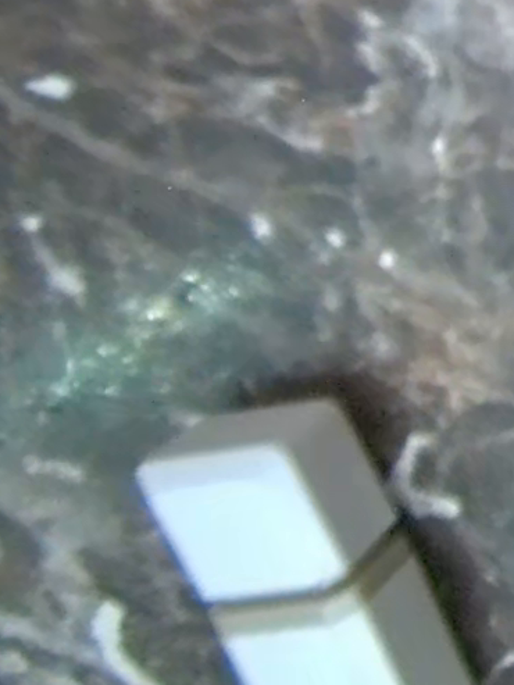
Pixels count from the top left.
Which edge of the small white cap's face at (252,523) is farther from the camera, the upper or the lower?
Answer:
The lower edge
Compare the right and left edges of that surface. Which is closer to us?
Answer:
The right edge
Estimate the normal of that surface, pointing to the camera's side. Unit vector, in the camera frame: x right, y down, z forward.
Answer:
[-0.67, 0.49, -0.55]
